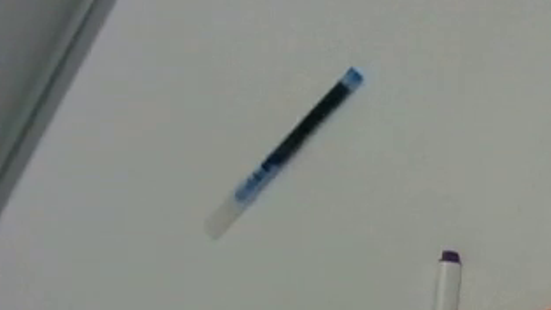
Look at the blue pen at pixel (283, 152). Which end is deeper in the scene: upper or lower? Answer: The lower end
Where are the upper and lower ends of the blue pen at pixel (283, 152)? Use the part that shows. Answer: (358, 72) and (208, 234)
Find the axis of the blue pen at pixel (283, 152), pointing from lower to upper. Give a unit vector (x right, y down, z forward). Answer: (0.65, -0.73, -0.21)
